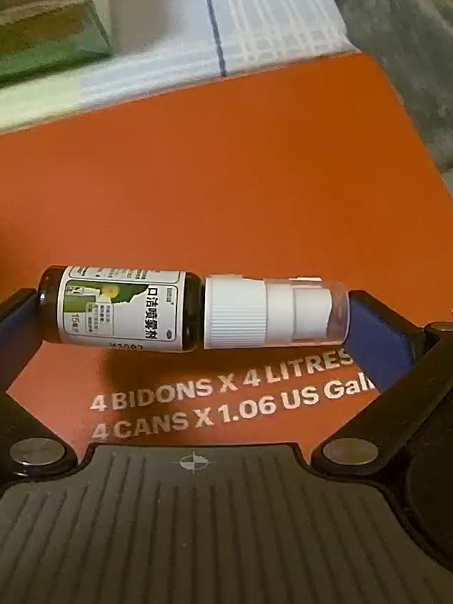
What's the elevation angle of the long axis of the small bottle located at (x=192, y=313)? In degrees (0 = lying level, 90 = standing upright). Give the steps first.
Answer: Ends: right (x=348, y=313); left (x=37, y=305)
Axis, left to right (right, down, forward): [1.00, 0.02, 0.09]
Up: [-0.12, -0.40, -0.91]
Result: 12°.
